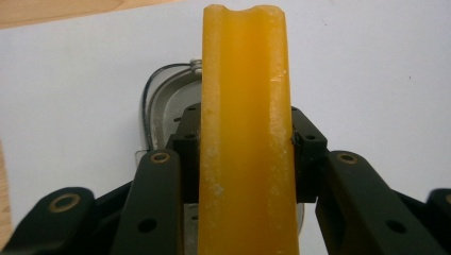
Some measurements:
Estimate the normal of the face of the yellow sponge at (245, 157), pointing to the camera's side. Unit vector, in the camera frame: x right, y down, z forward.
[0.02, -0.22, -0.98]
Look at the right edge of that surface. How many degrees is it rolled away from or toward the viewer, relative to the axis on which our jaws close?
1 deg away.
